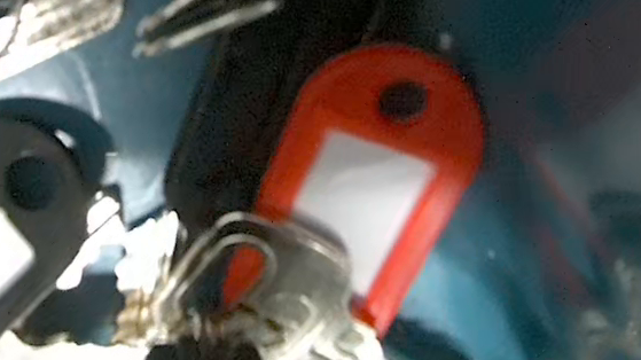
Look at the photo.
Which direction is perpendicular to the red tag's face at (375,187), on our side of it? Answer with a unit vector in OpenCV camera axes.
[0.05, 0.58, -0.82]

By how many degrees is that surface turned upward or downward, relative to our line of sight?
down by 36 degrees

